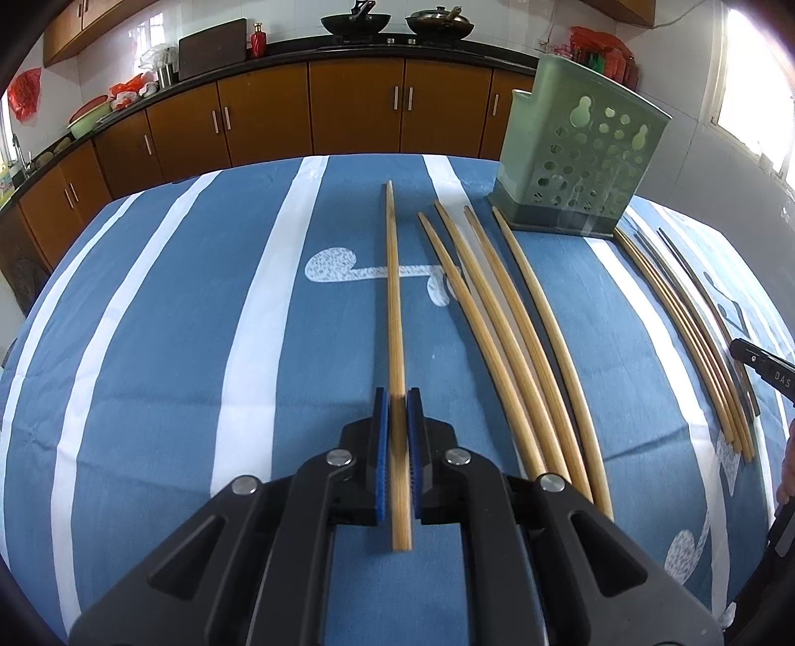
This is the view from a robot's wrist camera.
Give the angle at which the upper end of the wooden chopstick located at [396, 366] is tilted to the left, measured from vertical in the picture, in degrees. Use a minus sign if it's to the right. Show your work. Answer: Ends: upper [390, 181]; lower [402, 550]
Result: 2
